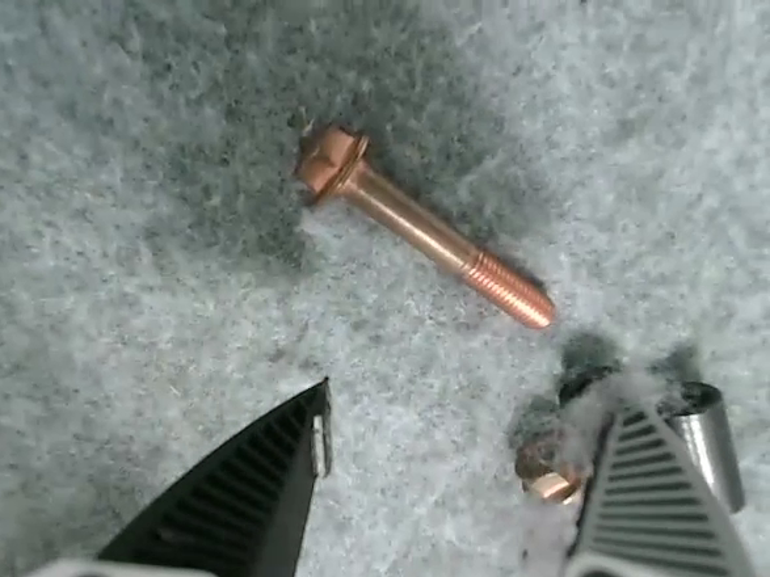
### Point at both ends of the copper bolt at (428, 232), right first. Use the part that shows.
(550, 322) and (307, 143)

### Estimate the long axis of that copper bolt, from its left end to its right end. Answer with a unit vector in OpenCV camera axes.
[0.78, 0.53, 0.33]

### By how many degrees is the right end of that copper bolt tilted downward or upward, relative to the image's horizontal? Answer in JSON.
{"direction": "down", "degrees": 37}

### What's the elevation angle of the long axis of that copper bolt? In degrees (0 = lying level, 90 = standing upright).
4°

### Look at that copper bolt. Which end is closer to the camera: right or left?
left

